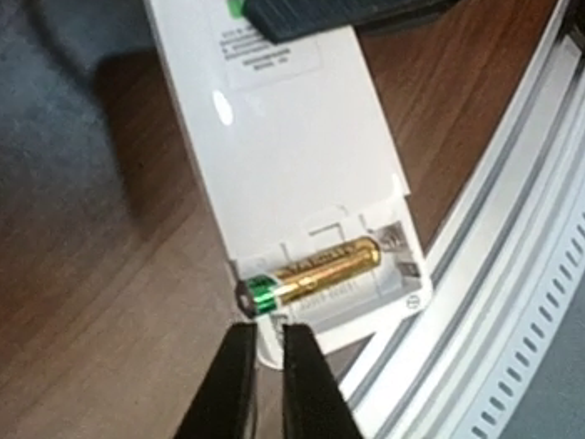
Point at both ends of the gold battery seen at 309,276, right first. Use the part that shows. 379,245 and 238,305
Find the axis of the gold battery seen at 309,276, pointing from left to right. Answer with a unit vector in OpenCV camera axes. [0.87, -0.34, 0.35]
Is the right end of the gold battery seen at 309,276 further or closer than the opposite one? Further.
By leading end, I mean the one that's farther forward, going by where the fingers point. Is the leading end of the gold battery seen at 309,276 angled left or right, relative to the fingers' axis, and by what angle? 63 degrees right.
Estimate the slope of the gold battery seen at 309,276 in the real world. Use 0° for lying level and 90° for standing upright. 2 degrees.
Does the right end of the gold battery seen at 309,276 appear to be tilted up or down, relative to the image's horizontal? Up.
